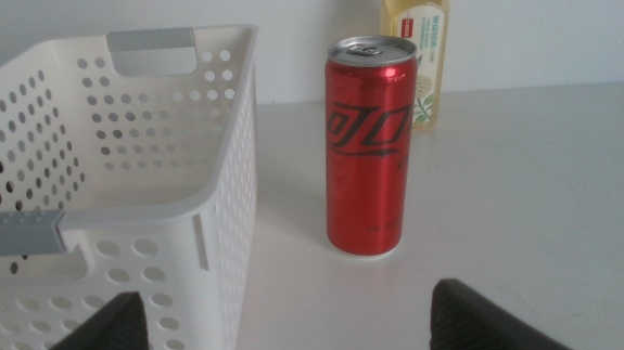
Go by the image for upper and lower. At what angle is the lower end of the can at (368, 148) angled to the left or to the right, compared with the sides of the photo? 1 degree to the left
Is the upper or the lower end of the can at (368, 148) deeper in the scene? the lower end
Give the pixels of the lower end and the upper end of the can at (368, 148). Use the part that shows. (366, 255) and (370, 36)
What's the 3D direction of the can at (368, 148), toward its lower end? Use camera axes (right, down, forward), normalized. x=0.05, y=0.86, z=0.51
